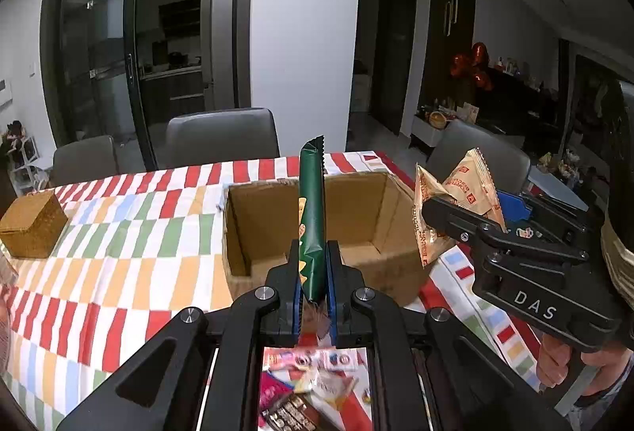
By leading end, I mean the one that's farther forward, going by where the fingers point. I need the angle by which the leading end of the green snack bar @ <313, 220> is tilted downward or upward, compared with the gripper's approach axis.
Upward by 46 degrees
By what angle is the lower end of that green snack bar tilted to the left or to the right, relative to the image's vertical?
To the right by 1 degree
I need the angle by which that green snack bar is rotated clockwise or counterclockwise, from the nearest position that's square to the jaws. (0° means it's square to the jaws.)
Counterclockwise by 1 degree
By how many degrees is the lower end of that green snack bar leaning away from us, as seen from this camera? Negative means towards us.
-23
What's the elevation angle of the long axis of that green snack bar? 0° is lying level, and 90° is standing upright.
28 degrees
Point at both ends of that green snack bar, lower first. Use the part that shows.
<314, 303> and <312, 136>
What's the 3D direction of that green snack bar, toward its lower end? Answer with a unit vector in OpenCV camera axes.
[0.02, 0.93, -0.37]
